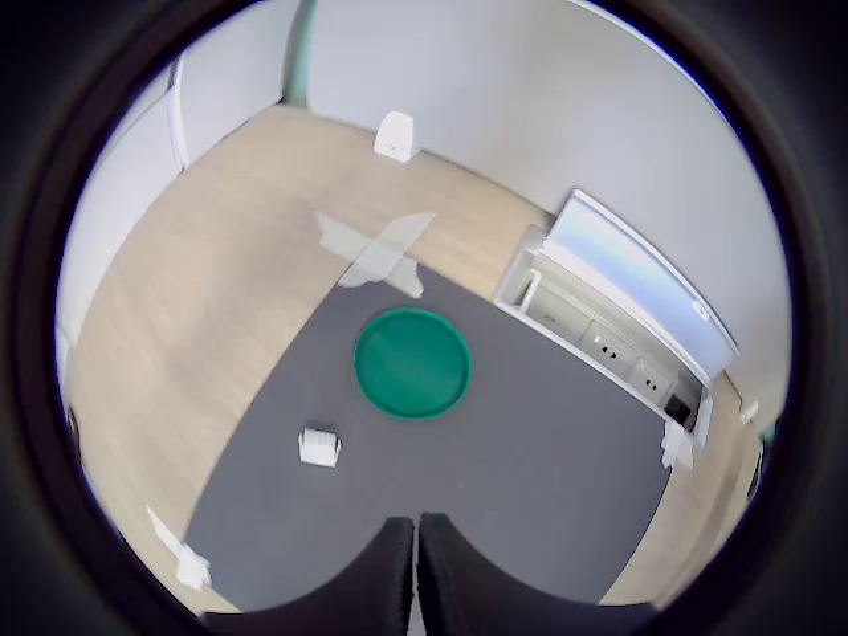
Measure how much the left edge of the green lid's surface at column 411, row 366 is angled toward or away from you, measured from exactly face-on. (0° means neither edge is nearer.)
6° toward
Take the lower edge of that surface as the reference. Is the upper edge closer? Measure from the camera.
no
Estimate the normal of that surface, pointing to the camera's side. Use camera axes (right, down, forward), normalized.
[0.14, -0.42, -0.90]
